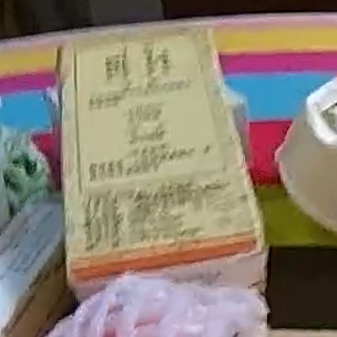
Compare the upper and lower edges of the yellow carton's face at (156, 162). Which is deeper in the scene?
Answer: upper
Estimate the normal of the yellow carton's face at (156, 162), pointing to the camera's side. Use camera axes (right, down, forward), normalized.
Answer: [-0.10, -0.66, -0.75]
